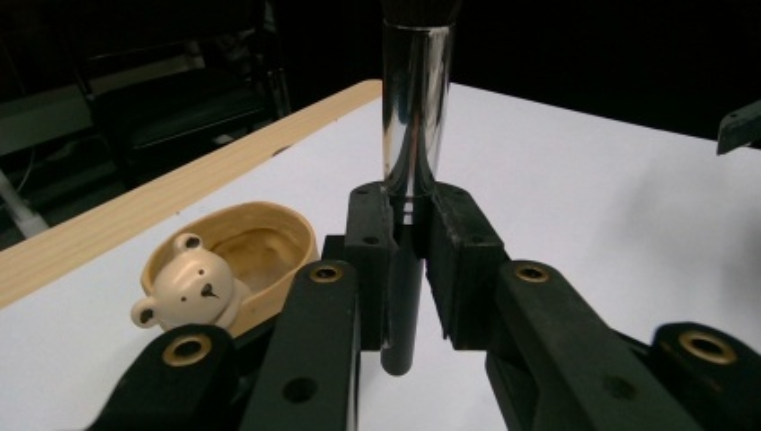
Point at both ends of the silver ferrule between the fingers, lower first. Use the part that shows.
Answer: (405, 222) and (420, 24)
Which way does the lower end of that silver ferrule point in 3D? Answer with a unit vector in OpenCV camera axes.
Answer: (-0.02, 0.77, 0.63)
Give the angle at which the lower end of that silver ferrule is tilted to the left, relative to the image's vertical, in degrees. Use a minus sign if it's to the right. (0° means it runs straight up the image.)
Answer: 4
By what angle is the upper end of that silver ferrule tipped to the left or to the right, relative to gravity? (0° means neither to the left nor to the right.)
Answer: 2° right.
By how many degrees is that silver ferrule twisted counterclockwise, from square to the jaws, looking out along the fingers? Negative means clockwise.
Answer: -1
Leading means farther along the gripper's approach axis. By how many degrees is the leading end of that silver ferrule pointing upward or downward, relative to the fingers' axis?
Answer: 68° down.
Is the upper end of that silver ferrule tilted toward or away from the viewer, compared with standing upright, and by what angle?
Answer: 0°.
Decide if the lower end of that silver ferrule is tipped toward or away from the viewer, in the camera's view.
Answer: Away.
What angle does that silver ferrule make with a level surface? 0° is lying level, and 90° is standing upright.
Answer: 88°.
